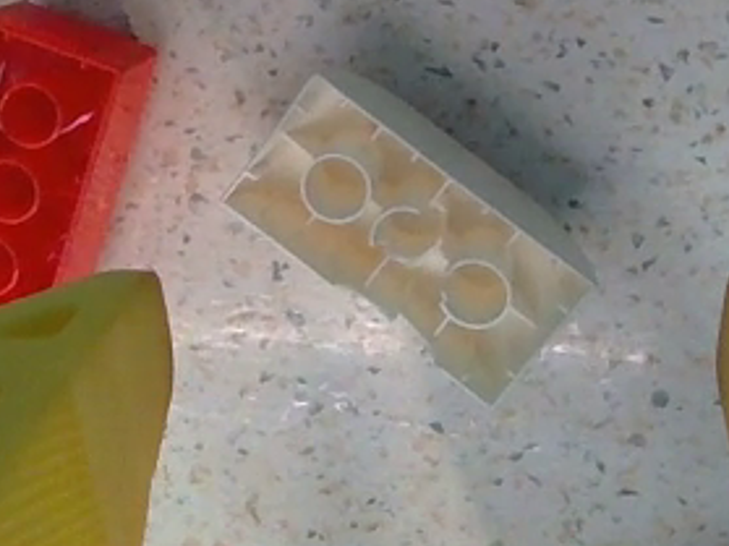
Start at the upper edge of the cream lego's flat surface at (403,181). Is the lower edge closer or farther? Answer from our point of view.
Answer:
Farther
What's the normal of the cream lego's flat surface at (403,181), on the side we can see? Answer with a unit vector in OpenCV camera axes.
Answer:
[-0.16, 0.41, -0.90]
